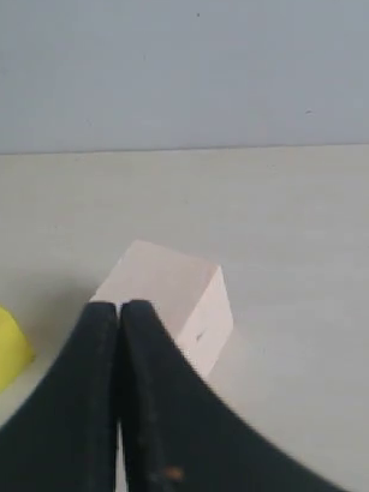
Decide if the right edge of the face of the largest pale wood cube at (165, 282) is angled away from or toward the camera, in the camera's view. Toward
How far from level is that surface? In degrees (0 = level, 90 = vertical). 3 degrees
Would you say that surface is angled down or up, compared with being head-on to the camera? Up
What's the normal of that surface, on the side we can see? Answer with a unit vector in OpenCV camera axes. (-0.22, -0.66, -0.72)
